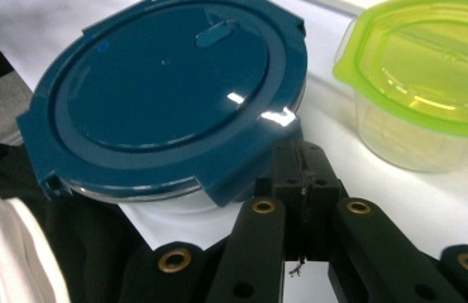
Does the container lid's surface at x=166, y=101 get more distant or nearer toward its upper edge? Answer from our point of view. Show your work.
Normal (right, down, forward): (-0.22, -0.51, -0.83)
Result: More distant.
